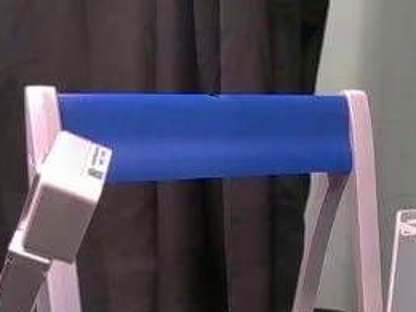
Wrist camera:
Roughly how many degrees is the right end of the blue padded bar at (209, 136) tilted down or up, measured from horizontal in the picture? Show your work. Ends: right (353, 136); left (61, 137)
Result: 0°
